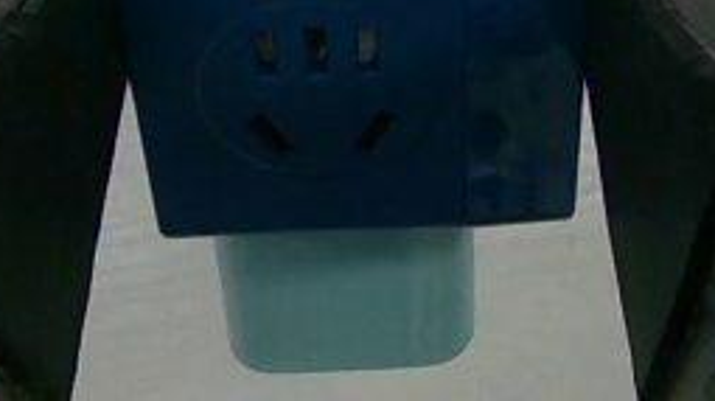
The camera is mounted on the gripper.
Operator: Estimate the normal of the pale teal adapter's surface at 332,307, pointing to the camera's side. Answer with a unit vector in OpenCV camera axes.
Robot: (0.04, 0.69, -0.72)
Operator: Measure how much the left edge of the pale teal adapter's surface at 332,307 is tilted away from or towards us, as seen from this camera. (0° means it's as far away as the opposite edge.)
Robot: Towards us by 3°.
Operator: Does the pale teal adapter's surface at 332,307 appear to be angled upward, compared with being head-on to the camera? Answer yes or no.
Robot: No.
